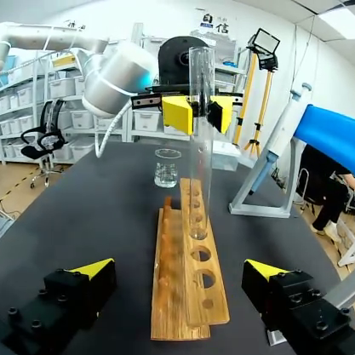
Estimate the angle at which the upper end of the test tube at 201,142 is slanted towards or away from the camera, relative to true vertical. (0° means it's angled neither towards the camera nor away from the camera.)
0°
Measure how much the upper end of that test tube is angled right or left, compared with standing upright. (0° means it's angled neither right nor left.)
left by 8°
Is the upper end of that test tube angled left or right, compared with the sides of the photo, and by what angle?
right by 1°
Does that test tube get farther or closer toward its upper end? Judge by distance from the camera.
closer
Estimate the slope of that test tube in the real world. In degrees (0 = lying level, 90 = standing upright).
82°
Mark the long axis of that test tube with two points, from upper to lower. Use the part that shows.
200,47 and 198,239
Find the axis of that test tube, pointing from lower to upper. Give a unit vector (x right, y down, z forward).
(-0.03, -0.91, -0.42)
